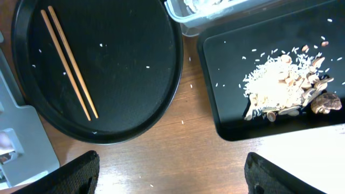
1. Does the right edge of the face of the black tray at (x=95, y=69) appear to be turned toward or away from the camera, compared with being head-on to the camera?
Toward
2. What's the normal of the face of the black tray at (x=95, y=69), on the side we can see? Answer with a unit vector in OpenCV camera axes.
[-0.20, 0.20, -0.96]
